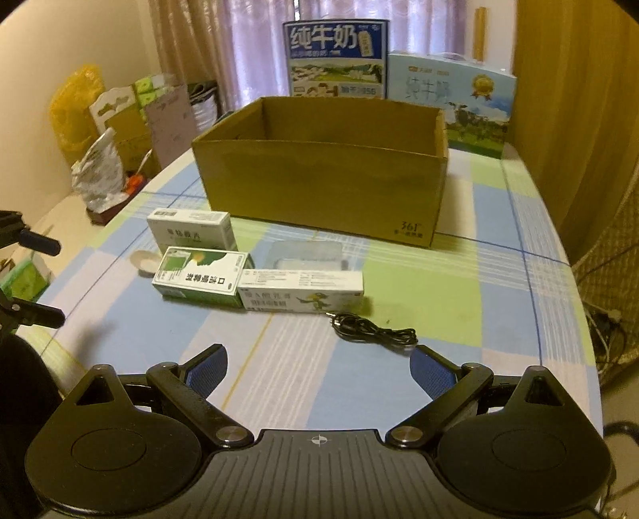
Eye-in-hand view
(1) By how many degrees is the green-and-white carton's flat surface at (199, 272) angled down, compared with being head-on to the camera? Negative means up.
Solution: -36
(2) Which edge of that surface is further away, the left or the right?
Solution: The left edge.
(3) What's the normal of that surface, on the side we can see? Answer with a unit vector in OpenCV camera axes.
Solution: (-0.07, -0.58, -0.81)
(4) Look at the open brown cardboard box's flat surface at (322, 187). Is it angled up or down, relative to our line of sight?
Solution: Down.
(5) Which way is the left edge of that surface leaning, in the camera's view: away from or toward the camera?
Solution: Away from the camera.
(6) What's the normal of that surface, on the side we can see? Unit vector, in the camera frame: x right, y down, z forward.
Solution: (-0.31, 0.69, -0.65)
